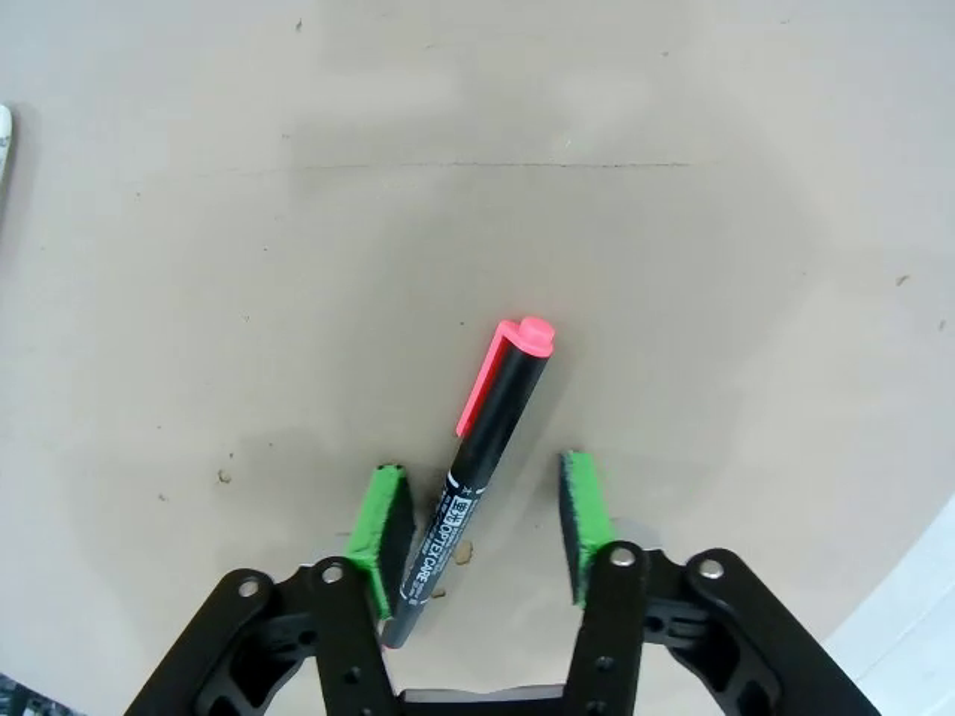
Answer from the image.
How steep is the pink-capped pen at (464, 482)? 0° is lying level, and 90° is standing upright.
0°

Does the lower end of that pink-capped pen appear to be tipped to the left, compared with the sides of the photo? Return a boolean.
true

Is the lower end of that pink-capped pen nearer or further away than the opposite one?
further away

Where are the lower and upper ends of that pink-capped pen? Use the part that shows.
(390, 647) and (535, 316)

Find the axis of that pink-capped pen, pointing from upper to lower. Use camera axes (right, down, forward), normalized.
(-0.33, 0.84, 0.43)

